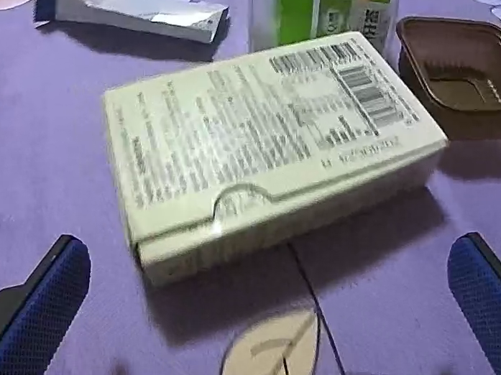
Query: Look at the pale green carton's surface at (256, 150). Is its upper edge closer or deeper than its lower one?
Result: Deeper.
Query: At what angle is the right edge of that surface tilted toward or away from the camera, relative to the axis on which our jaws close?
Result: 1° away from the camera.
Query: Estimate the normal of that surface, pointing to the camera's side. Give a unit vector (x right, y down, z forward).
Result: (0.01, -0.55, -0.84)
